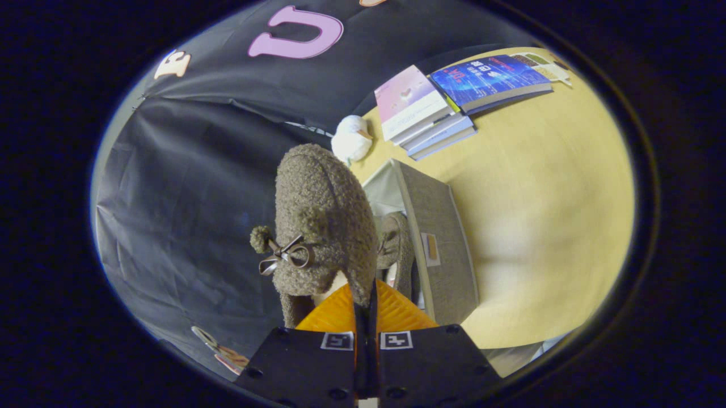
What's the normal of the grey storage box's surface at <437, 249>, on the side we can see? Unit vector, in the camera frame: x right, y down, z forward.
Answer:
x=0.63, y=-0.39, z=-0.67
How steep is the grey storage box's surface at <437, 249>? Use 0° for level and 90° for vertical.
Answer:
89°
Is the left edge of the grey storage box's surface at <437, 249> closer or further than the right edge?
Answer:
Closer
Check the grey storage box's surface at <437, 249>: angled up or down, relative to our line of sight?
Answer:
Up
